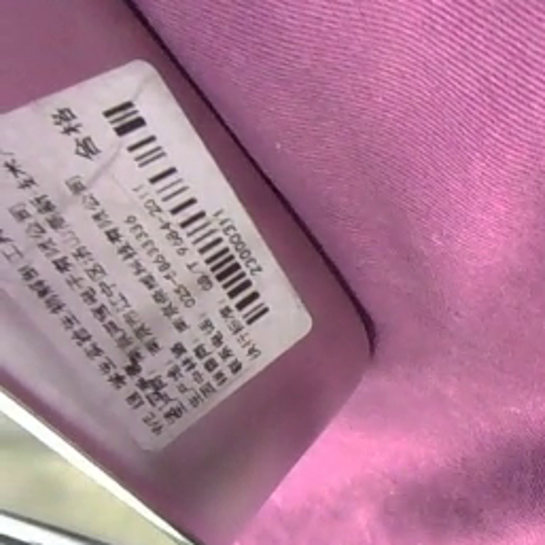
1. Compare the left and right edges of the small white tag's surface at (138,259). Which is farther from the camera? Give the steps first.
Normal (right, down, forward): x=0.54, y=0.00, z=-0.84
Result: The right edge.
